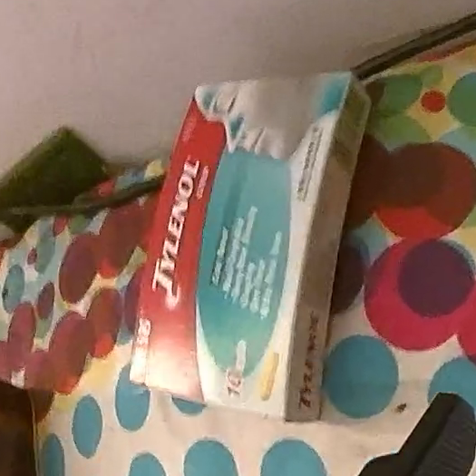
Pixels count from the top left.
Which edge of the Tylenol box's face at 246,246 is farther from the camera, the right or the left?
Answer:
left
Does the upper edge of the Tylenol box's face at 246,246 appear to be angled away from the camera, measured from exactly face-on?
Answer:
yes
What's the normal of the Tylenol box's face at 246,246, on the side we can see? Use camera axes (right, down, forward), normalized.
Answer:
(-0.58, -0.30, -0.76)
